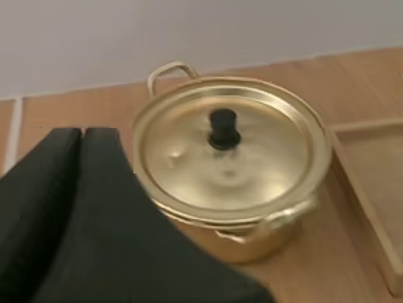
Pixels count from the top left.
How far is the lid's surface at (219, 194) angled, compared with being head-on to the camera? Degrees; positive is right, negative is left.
-4

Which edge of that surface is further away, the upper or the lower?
upper

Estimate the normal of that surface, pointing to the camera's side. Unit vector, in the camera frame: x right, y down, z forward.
[-0.07, -0.71, -0.70]

